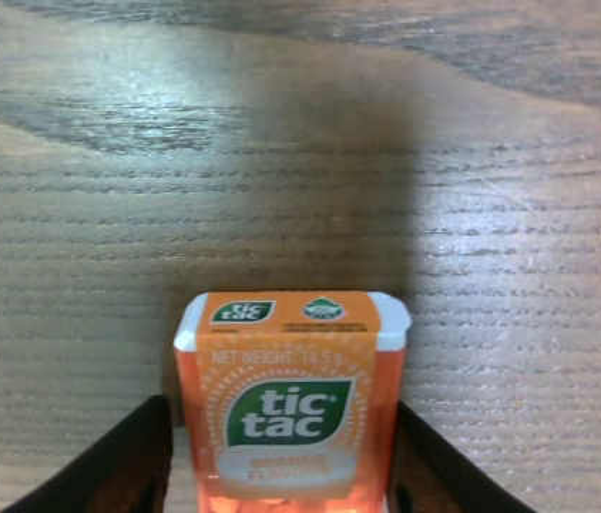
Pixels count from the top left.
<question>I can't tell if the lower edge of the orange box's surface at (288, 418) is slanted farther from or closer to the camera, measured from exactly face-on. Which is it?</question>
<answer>farther</answer>
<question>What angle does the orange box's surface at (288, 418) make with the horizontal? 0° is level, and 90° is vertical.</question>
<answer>2°</answer>
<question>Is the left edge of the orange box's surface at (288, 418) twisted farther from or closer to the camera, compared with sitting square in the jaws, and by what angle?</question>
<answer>3° closer</answer>
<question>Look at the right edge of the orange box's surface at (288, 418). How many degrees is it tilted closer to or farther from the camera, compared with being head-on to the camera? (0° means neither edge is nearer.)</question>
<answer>2° farther</answer>
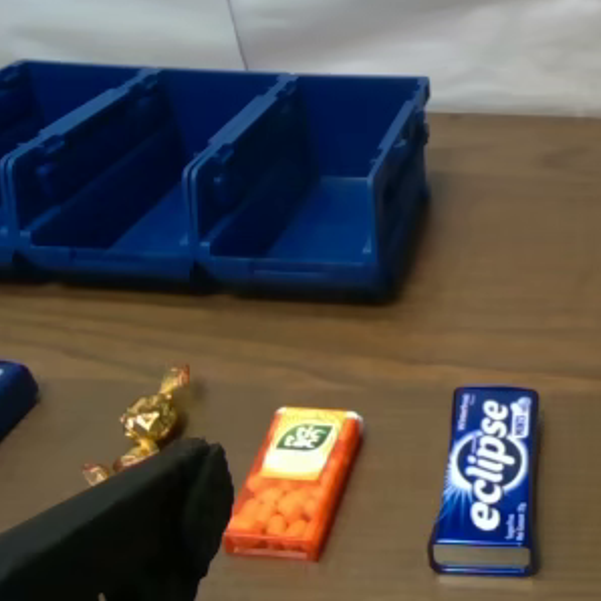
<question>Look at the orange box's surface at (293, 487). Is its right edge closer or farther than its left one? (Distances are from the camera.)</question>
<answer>closer</answer>
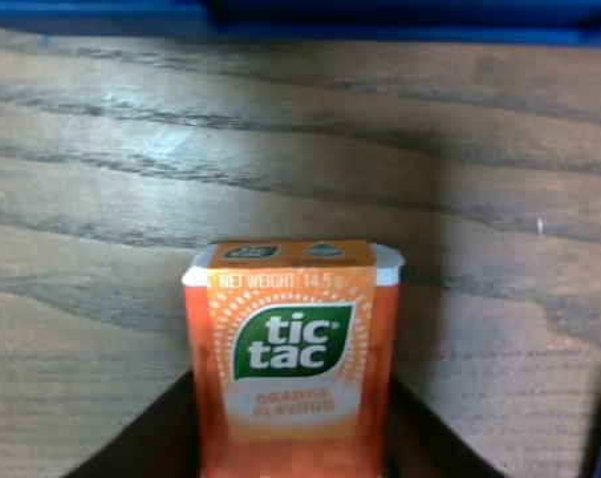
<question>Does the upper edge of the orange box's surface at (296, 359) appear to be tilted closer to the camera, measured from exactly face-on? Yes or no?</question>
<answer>yes</answer>
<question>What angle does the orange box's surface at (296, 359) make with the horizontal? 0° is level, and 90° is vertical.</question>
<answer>3°</answer>
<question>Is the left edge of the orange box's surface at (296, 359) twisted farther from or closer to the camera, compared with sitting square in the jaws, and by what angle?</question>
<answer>3° closer</answer>
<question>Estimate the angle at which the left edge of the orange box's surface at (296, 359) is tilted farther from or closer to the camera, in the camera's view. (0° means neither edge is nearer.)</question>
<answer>1° closer</answer>
